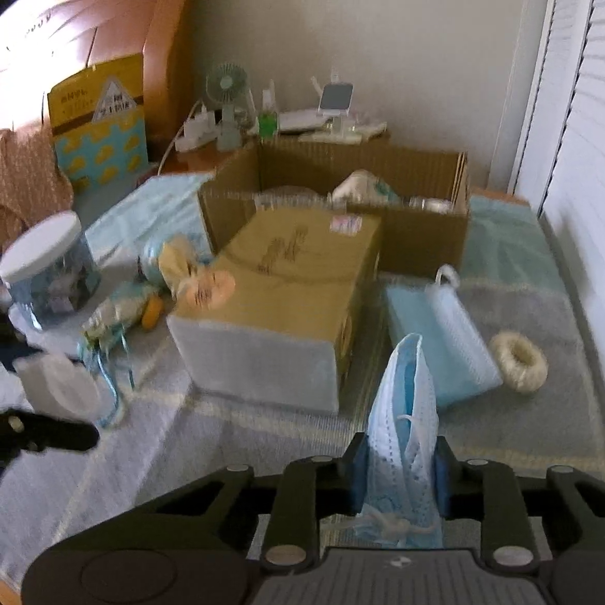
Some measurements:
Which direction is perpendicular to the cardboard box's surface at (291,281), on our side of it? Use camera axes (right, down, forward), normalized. x=-0.07, y=-0.76, z=-0.65
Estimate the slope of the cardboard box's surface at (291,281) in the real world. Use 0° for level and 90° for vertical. 2°
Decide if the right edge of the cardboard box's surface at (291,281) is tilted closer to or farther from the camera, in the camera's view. closer
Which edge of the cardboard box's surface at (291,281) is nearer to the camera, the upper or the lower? lower
